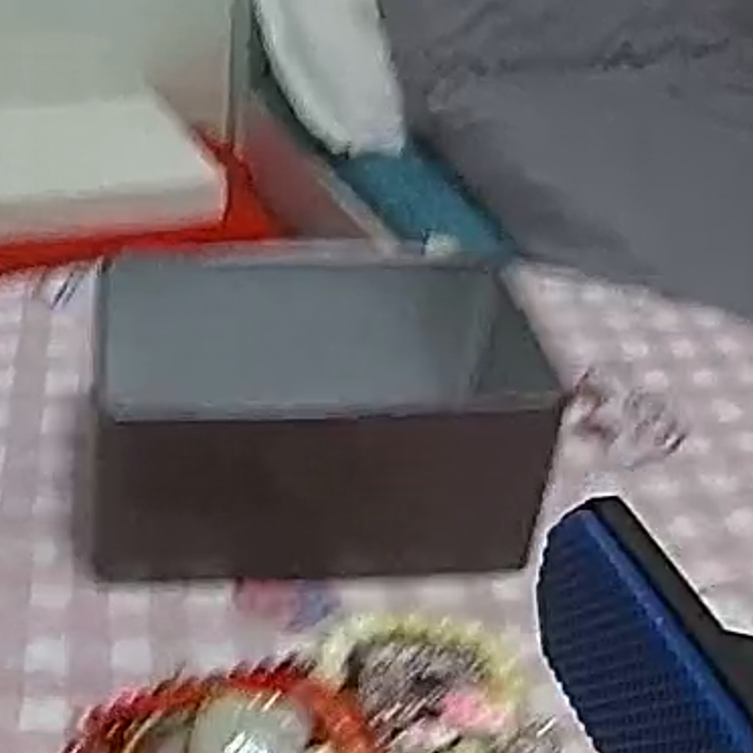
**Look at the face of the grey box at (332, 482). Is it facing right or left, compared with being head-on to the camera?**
Right

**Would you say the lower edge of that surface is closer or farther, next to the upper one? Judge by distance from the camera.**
Farther

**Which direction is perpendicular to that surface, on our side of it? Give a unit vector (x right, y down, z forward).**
(0.19, 0.53, -0.82)

